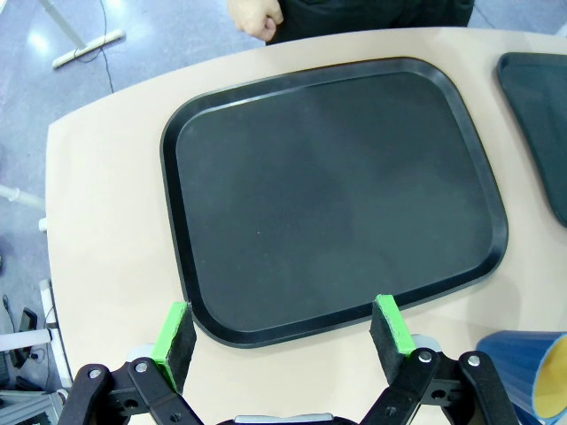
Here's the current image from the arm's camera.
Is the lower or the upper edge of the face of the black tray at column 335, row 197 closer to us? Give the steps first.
Normal (right, down, forward): (-0.03, -0.20, -0.98)
Result: The lower edge
